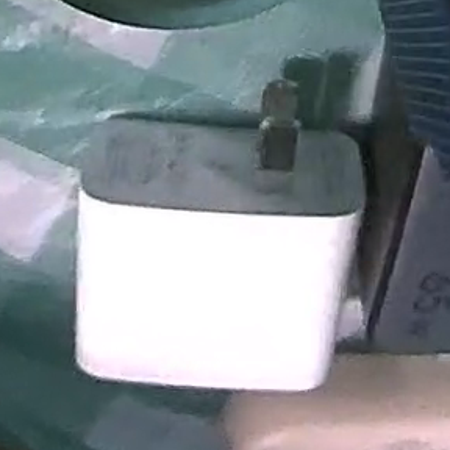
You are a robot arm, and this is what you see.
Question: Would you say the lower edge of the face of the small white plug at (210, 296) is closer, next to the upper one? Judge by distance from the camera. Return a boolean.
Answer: false

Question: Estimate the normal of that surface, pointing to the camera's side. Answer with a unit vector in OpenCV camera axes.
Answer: (-0.06, 0.65, -0.76)

